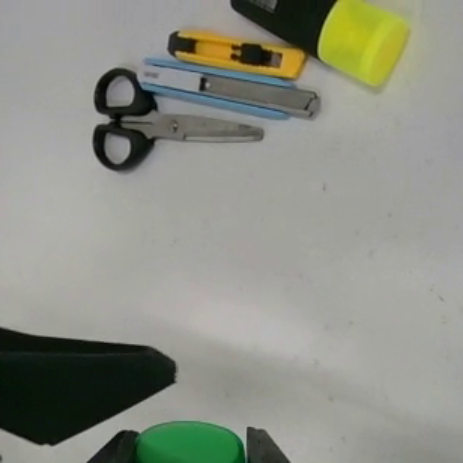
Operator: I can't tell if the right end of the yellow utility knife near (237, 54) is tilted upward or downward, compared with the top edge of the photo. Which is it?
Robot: Downward
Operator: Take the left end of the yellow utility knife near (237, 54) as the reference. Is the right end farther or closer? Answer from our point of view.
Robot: Closer
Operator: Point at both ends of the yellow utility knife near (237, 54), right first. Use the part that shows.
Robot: (304, 66) and (168, 42)
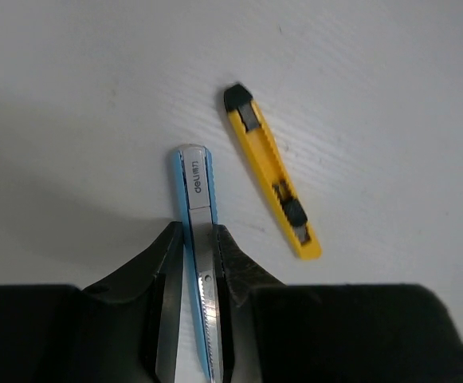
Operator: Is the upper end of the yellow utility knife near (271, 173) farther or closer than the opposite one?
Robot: Closer
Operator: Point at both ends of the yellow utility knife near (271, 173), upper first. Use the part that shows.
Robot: (231, 86) and (310, 260)
